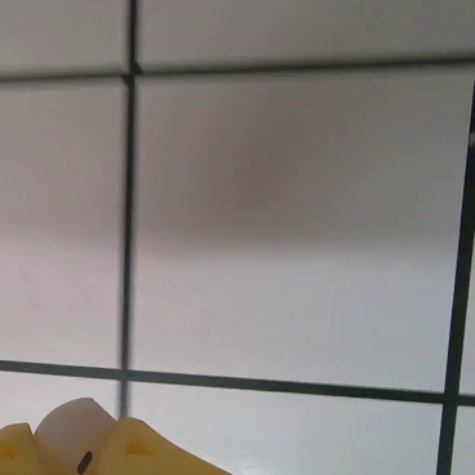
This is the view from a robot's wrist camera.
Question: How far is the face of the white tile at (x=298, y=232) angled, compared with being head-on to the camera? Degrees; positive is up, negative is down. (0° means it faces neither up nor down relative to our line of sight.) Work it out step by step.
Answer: Normal (right, down, forward): (0.12, 0.04, -0.99)
Result: -2

